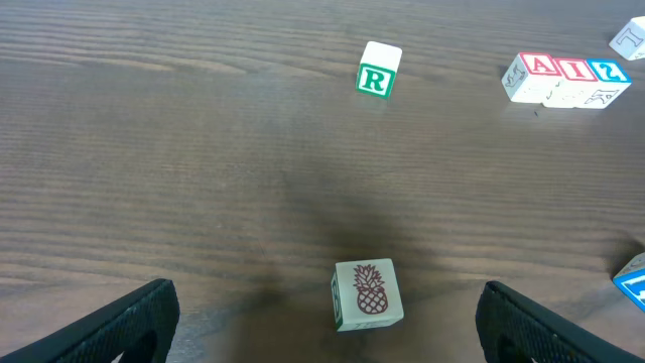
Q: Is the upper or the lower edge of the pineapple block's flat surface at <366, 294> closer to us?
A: The lower edge.
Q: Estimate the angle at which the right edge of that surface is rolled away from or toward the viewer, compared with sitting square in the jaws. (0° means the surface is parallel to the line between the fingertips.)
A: Away from the viewer by 4°.
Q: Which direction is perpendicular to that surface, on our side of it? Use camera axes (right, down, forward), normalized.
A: x=0.06, y=-0.51, z=-0.86
